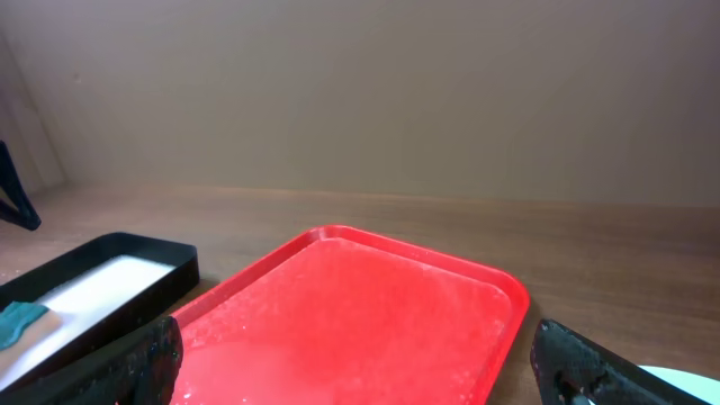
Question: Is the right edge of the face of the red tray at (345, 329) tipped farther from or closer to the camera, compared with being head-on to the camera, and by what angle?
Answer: 8° closer to the camera

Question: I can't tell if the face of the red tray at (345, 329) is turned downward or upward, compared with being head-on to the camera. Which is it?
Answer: upward

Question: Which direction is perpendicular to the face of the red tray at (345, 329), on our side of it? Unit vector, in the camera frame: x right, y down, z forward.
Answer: (-0.08, -0.91, -0.42)

